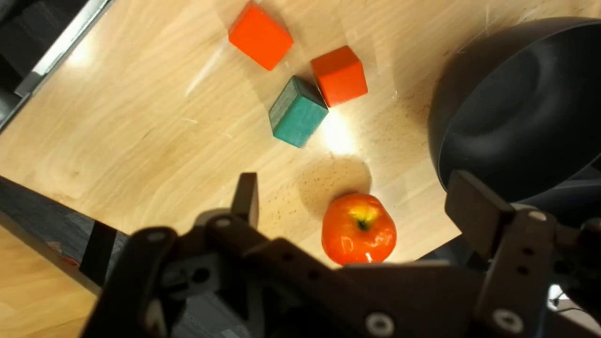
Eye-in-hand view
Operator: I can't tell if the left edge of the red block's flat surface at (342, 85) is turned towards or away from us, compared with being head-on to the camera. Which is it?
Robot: towards
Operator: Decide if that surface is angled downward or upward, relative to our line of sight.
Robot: down
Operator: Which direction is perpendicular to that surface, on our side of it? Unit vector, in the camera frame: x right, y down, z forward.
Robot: x=0.16, y=0.61, z=-0.78
